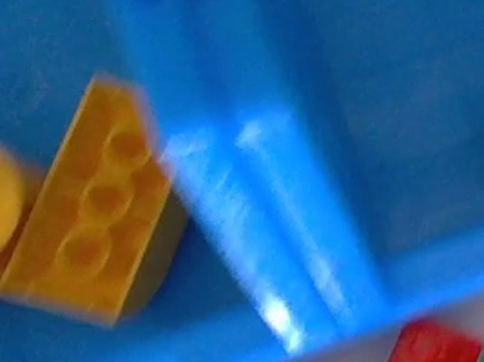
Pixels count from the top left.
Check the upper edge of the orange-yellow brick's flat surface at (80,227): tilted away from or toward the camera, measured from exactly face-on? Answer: away
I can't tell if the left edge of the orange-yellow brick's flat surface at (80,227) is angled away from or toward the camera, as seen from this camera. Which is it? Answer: away
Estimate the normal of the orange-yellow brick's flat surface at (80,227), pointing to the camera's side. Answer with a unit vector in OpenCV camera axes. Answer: [-0.22, -0.23, -0.95]
